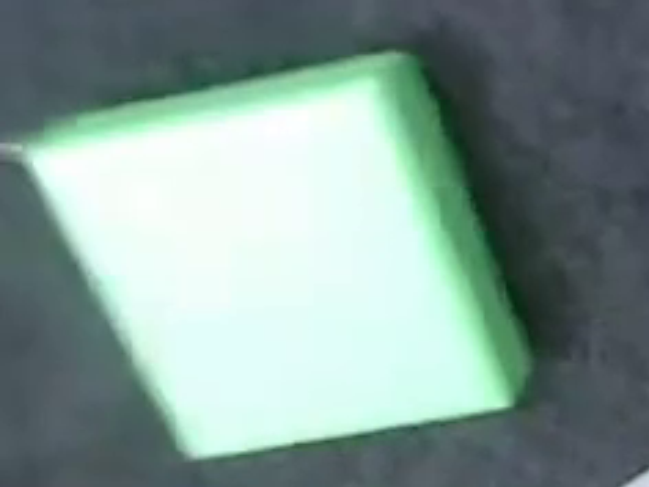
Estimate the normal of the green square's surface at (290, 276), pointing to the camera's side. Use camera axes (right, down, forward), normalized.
[-0.37, 0.46, -0.81]
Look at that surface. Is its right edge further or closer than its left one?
Closer.
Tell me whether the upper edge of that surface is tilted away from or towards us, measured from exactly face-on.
Towards us.
